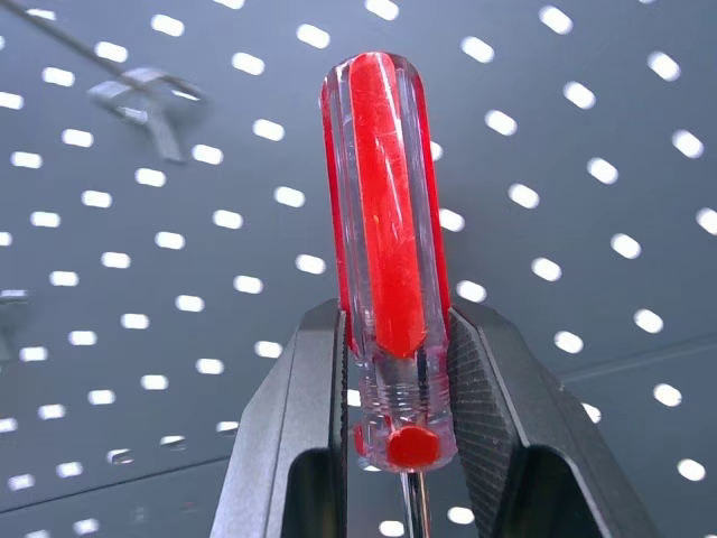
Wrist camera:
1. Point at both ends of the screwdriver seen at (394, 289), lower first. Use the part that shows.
(421, 537) and (367, 52)
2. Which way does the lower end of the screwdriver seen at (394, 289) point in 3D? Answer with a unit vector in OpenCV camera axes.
[0.11, 0.99, -0.01]
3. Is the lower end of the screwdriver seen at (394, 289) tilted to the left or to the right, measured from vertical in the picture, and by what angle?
6 degrees right
